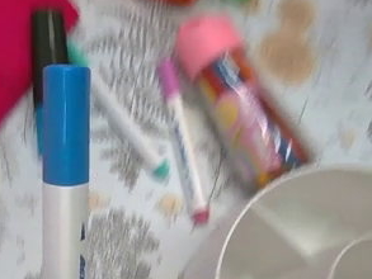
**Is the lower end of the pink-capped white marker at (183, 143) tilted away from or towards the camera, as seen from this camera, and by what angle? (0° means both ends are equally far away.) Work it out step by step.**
Ends: lower (200, 224); upper (164, 58)
Axis, upper to lower (right, down, forward): x=0.22, y=0.92, z=-0.34
Result: 20 deg towards the camera.

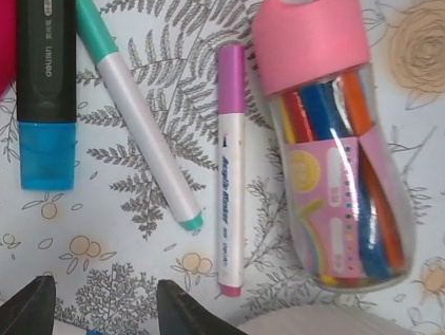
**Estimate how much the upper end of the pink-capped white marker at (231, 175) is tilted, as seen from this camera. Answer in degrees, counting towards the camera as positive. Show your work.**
Ends: upper (230, 44); lower (231, 296)
Axis, lower to upper (right, down, forward): x=-0.03, y=-1.00, z=-0.09
Result: 7

